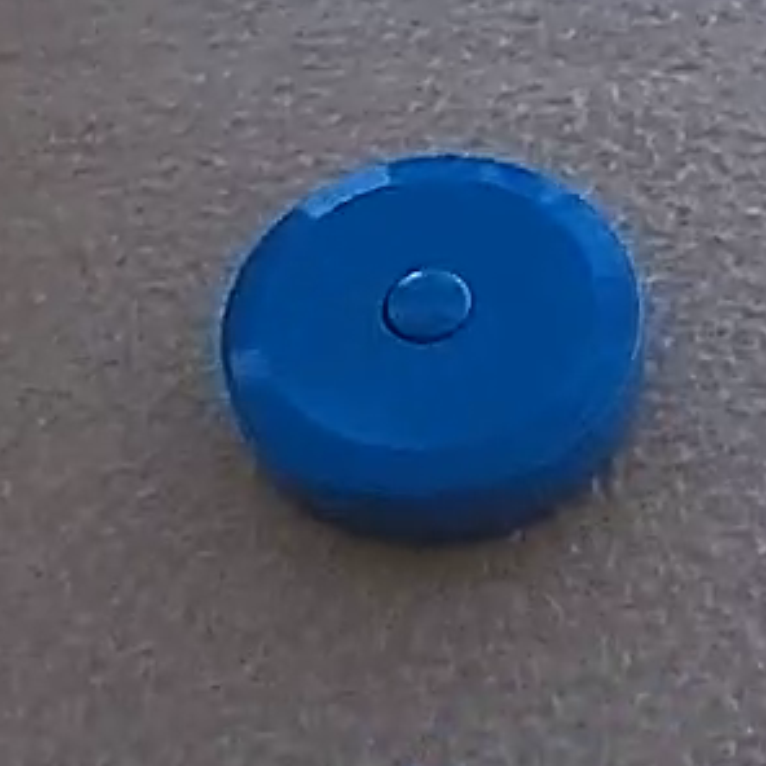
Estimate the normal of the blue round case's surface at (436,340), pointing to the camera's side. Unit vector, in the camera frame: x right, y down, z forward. [-0.16, -0.51, -0.85]
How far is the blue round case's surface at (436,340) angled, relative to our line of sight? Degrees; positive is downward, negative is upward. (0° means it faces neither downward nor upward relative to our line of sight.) -33
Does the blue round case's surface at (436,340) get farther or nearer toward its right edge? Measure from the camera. Nearer
